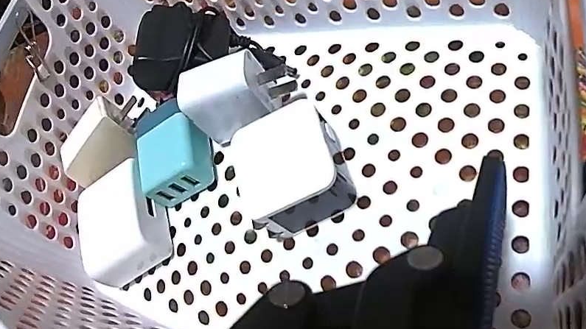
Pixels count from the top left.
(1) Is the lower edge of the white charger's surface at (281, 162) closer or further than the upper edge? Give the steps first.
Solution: Normal (right, down, forward): (-0.44, -0.34, -0.83)
Result: closer
